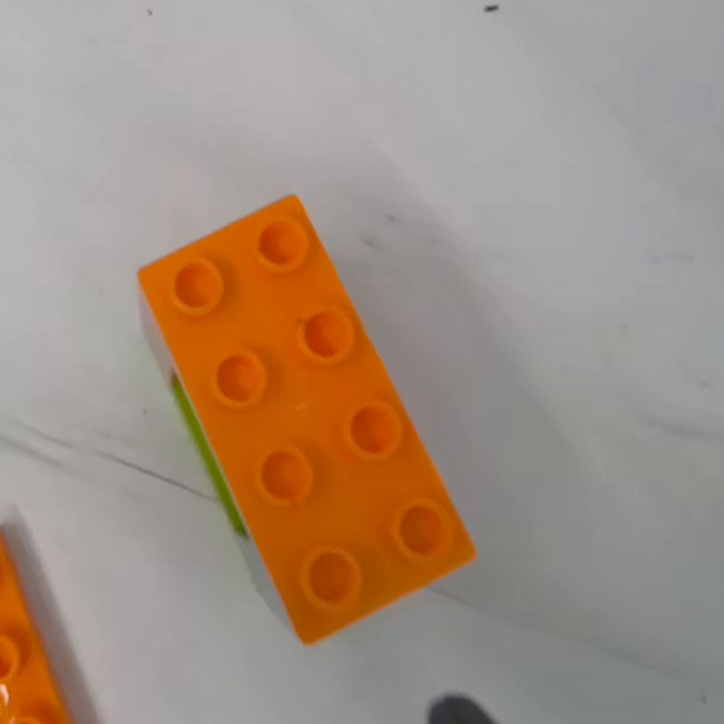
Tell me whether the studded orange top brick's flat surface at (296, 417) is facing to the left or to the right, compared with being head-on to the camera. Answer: To the right.
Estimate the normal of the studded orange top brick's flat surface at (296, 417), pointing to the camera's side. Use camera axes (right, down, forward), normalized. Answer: x=0.26, y=-0.13, z=-0.96
